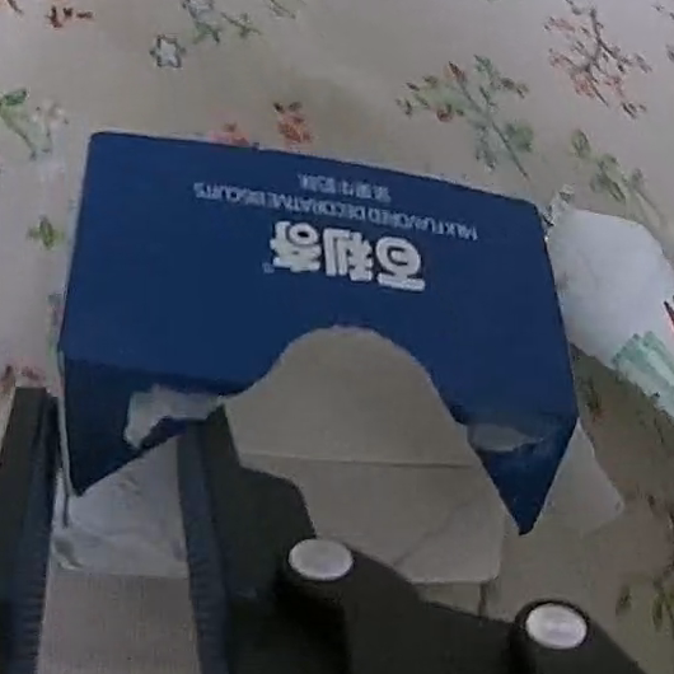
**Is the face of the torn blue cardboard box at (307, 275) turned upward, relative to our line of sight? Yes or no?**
yes

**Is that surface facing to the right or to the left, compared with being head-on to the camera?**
right

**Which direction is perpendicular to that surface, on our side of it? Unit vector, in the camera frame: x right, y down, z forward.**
[0.36, -0.50, -0.79]

